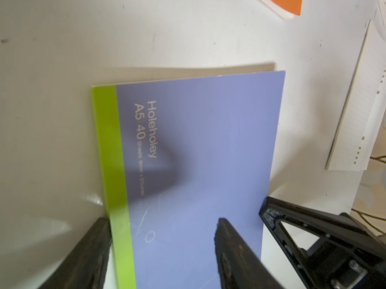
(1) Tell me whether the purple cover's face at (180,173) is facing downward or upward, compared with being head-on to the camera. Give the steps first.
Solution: Normal (right, down, forward): (0.63, 0.30, -0.72)
Result: down
